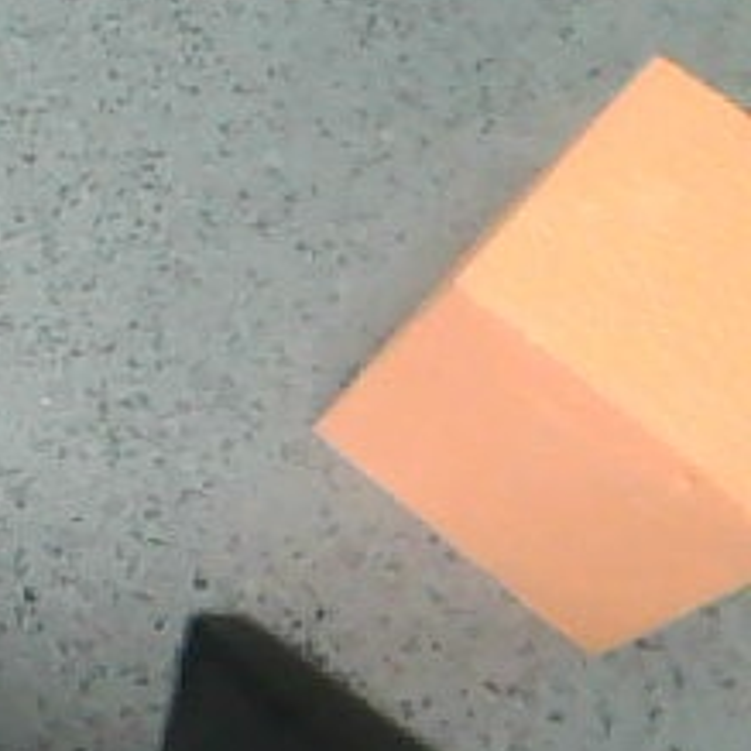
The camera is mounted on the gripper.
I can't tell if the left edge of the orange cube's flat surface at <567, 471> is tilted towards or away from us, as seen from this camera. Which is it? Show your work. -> Normal (right, down, forward): (-0.54, 0.65, -0.53)
Result: away from us
